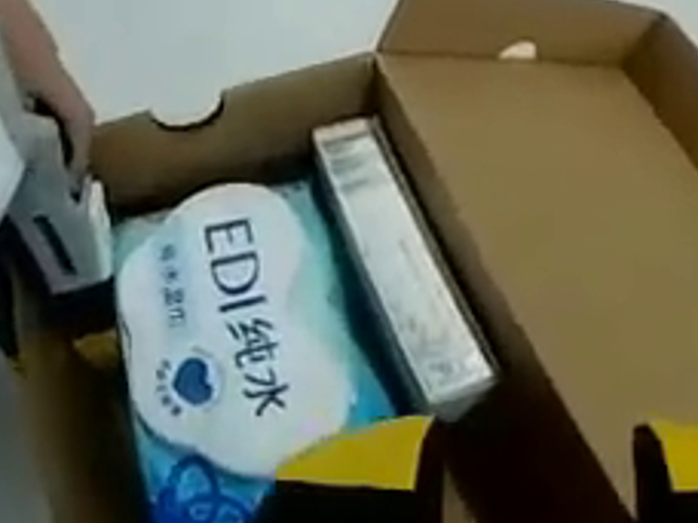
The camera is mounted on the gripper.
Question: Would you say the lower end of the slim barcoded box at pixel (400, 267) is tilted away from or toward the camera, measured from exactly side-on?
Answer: toward

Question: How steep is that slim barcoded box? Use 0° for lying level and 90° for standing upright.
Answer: 1°

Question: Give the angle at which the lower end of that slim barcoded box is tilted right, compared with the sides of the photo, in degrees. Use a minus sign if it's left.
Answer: 24

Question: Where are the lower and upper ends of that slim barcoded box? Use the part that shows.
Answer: (468, 410) and (337, 121)

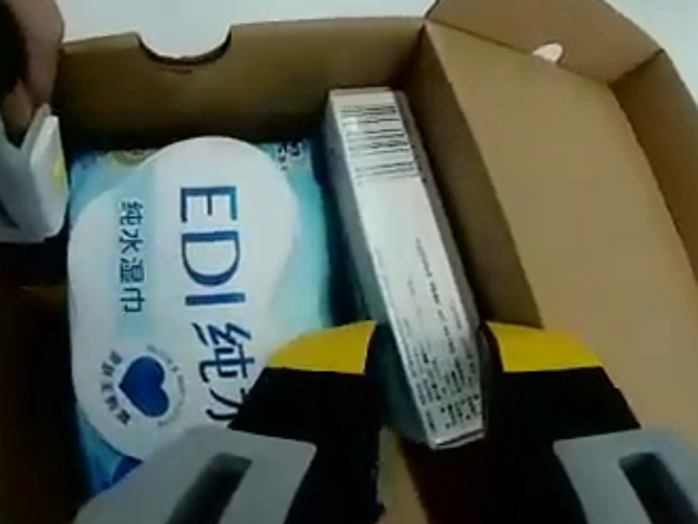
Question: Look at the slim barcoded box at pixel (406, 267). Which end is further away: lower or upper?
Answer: upper

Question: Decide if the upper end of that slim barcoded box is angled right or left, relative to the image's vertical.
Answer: left

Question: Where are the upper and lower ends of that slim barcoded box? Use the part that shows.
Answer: (366, 84) and (451, 446)

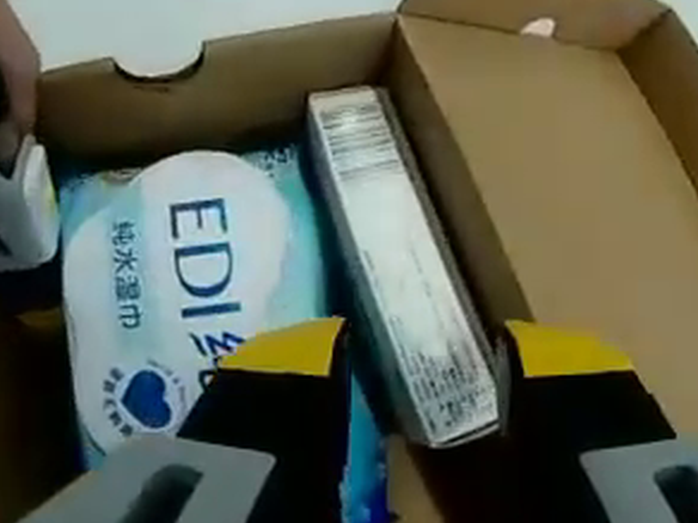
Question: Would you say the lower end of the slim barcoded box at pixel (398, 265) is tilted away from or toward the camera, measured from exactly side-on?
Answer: toward

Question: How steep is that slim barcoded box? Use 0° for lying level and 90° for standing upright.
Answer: 1°

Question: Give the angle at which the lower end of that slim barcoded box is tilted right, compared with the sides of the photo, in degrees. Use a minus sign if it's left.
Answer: 20

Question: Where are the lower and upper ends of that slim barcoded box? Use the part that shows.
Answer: (466, 440) and (335, 87)

